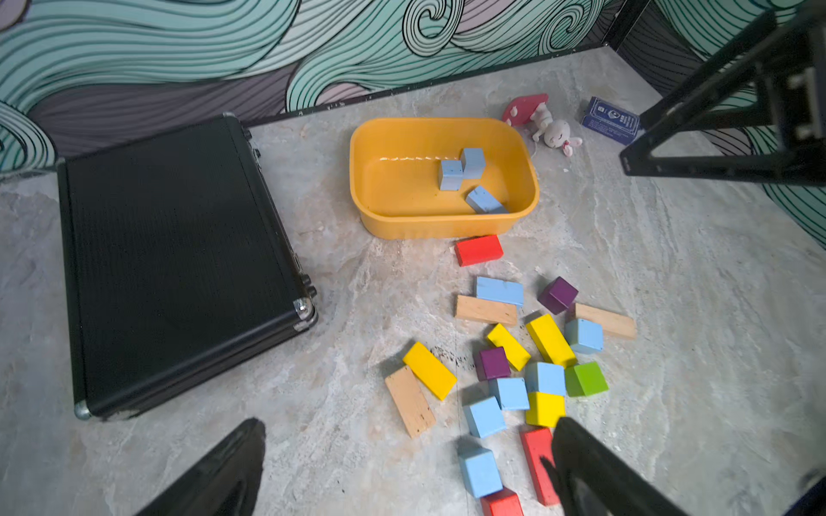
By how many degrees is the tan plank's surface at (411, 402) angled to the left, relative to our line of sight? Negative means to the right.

-4

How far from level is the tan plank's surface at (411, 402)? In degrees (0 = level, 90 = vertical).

1°.

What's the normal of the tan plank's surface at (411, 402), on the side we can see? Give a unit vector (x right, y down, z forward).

x=0.07, y=-0.44, z=-0.90

